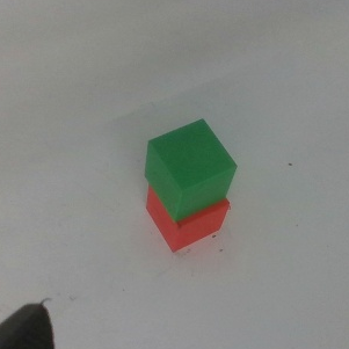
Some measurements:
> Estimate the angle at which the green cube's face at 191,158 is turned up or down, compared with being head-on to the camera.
up by 33 degrees
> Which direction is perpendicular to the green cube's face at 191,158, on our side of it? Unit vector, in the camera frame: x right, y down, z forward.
(0.04, -0.51, -0.86)
